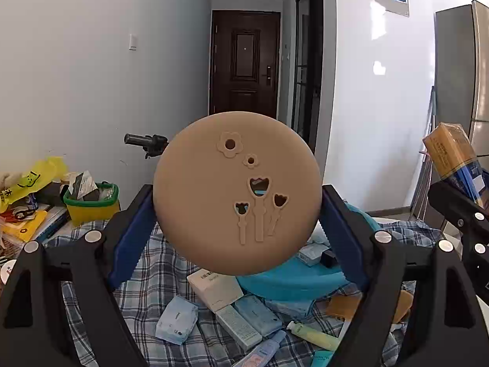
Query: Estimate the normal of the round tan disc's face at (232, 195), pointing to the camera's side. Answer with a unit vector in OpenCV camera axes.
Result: (0.04, -0.23, -0.97)
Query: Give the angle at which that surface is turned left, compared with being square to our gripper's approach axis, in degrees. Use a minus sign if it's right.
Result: 0
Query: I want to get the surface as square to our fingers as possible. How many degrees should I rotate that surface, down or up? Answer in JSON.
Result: {"turn": "down", "degrees": 43}
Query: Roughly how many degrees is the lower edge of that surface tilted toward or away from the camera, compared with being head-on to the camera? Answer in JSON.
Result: {"direction": "toward", "degrees": 11}
